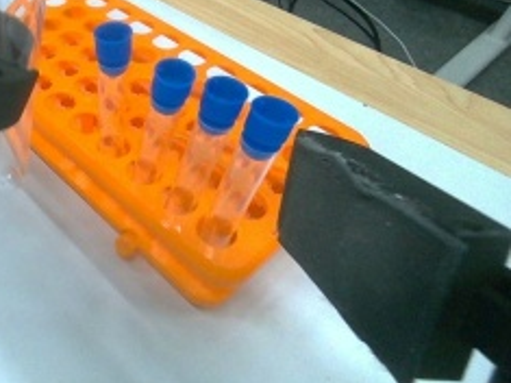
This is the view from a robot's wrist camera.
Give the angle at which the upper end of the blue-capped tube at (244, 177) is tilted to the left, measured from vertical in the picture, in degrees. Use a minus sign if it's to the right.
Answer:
-26
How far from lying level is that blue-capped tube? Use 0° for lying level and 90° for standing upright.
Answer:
87°.
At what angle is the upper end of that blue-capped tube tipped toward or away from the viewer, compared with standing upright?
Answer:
Away from the viewer by 2°.
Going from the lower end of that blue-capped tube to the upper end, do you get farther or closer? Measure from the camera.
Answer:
Closer.
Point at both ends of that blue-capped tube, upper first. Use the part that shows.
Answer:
(281, 99) and (207, 253)
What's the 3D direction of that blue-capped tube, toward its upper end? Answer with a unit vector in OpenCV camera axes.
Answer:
x=0.31, y=-0.61, z=-0.73
